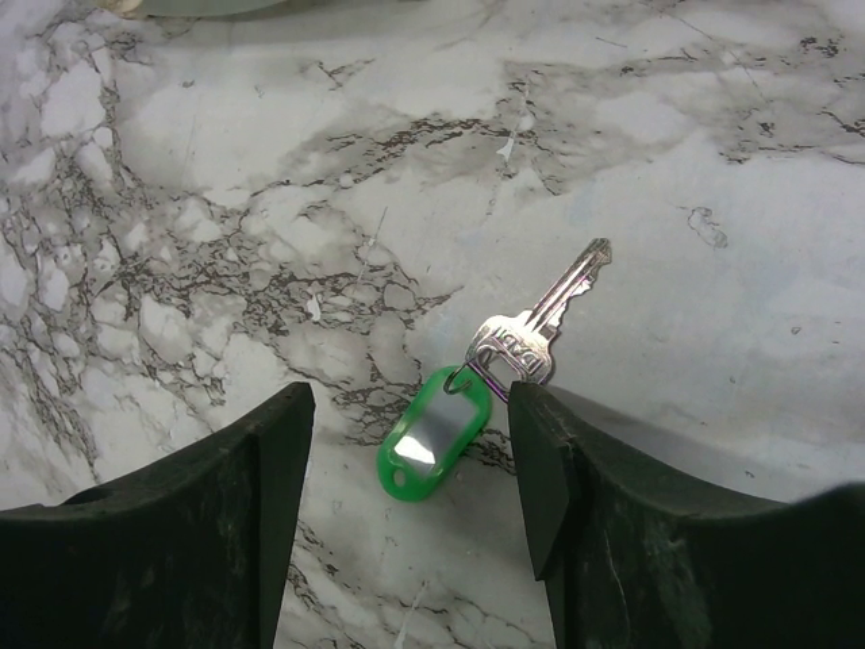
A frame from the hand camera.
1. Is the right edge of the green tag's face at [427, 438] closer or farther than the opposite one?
Closer.
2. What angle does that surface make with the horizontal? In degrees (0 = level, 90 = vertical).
3°.
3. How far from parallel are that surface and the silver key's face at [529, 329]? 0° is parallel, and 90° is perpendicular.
3°.
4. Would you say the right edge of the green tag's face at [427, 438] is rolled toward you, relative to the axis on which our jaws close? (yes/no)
Yes.
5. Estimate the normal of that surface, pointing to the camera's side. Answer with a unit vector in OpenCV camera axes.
(-0.44, -0.11, -0.89)
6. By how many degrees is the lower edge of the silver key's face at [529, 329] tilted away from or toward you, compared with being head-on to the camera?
4° toward.
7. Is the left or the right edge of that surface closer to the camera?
Right.
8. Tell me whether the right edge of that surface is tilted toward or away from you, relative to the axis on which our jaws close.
Toward.
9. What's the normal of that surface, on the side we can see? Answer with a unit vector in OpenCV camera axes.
(-0.46, -0.07, -0.88)
